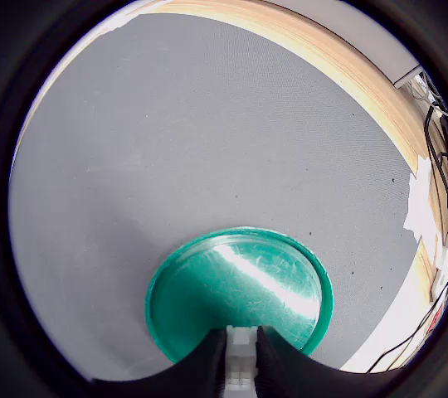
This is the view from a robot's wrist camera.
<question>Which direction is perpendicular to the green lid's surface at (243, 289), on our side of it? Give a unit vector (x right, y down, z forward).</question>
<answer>x=0.06, y=-0.13, z=-0.99</answer>
